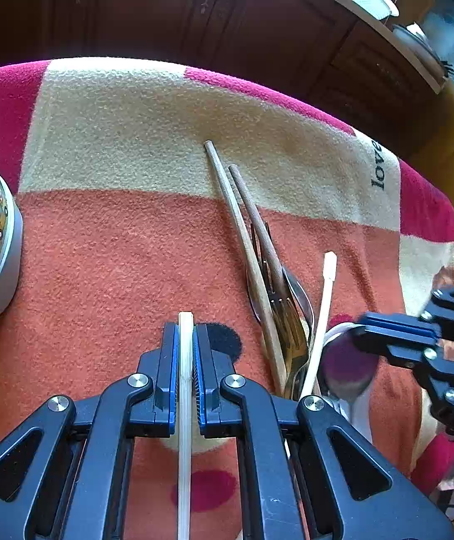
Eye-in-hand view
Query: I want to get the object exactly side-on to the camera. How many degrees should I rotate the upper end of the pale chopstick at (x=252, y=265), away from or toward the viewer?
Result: Turn it 12 deg toward the viewer
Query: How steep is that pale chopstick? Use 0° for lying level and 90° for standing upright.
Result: 6 deg
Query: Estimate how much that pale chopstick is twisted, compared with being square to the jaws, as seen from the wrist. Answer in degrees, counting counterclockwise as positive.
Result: 15
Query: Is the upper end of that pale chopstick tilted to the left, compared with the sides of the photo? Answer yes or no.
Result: Yes
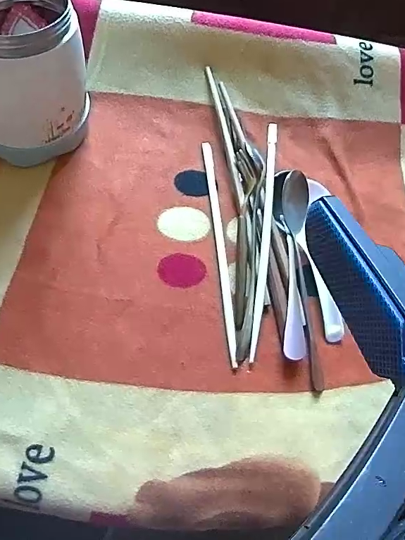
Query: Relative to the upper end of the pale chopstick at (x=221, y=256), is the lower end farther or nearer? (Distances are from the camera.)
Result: Nearer
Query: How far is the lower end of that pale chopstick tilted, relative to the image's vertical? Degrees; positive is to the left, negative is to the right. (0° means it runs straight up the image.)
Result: -7
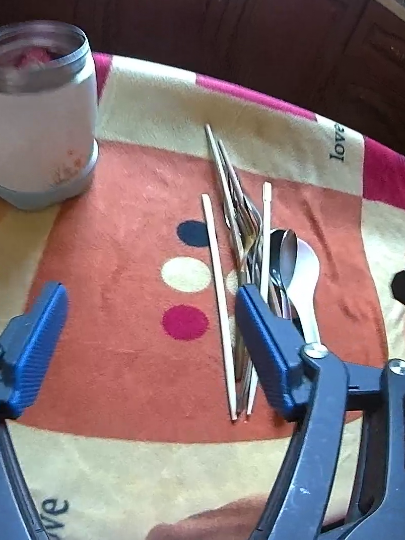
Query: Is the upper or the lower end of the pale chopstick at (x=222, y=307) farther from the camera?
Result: Upper
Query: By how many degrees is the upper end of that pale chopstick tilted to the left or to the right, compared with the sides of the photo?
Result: 7 deg left
